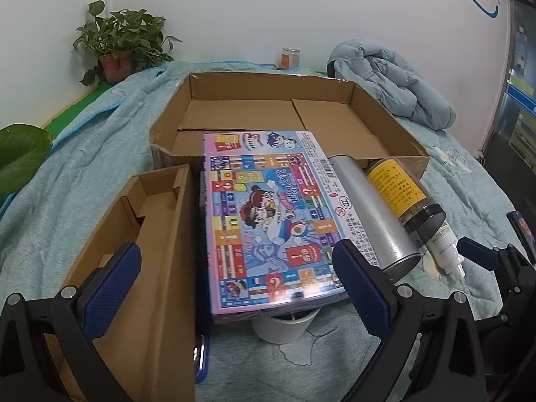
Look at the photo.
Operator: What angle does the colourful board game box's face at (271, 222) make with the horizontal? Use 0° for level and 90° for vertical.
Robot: 3 degrees
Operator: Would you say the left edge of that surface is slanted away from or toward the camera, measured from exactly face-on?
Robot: toward the camera
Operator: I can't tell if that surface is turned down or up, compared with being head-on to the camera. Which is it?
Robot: up
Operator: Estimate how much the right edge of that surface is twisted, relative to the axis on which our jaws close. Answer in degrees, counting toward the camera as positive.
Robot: 0
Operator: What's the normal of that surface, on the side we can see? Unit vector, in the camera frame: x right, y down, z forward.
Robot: (0.11, -0.65, -0.75)
